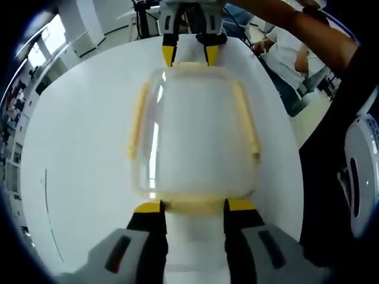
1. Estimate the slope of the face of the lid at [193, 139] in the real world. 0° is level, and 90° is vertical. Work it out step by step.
Normal (right, down, forward): [-0.02, -0.34, -0.94]
Up: [-0.02, -0.34, -0.94]
Result: 0 degrees.
